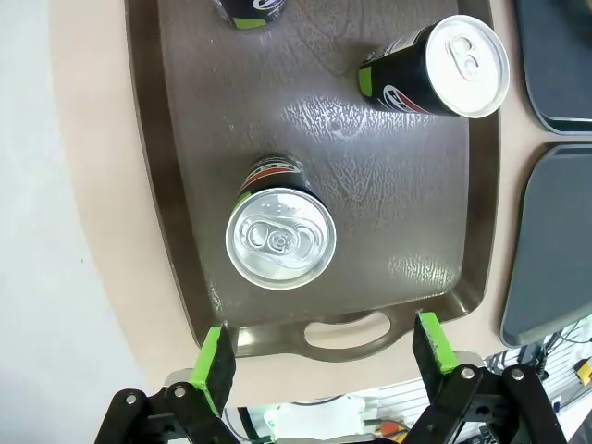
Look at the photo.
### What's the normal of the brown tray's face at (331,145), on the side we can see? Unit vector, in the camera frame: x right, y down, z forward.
(0.08, 0.34, -0.94)

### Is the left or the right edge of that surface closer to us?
left

